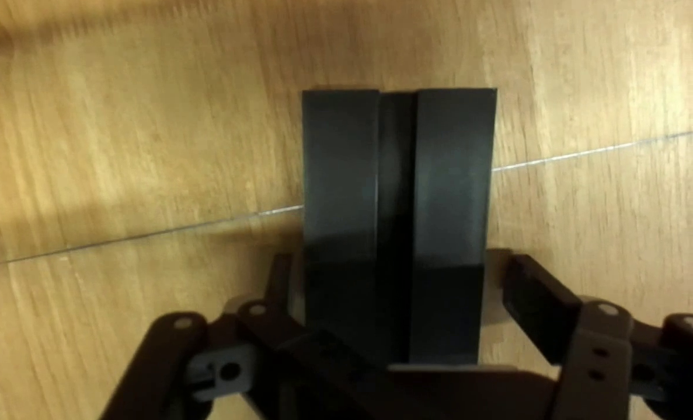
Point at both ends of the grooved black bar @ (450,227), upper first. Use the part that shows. (460,89) and (439,367)
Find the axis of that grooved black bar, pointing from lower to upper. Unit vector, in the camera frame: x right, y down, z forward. (0.03, -0.98, -0.18)
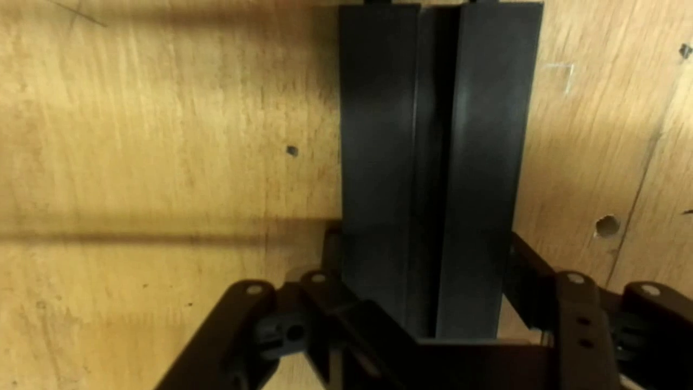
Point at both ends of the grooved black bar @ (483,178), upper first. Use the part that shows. (505,2) and (462,342)
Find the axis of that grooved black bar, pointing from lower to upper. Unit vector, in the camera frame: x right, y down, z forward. (-0.01, -0.93, -0.36)
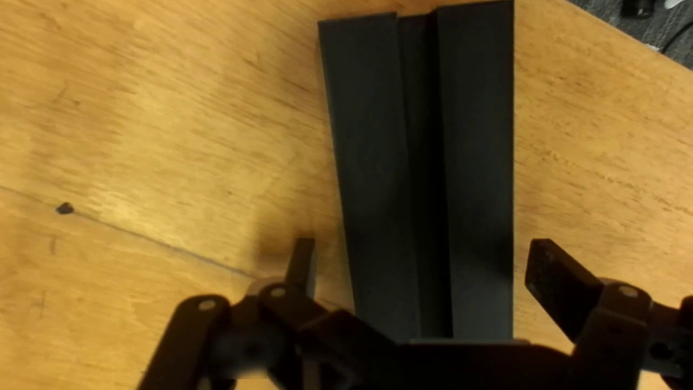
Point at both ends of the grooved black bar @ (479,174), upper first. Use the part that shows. (475,2) and (482,340)
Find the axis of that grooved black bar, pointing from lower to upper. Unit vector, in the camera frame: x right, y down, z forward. (-0.13, -0.94, -0.31)
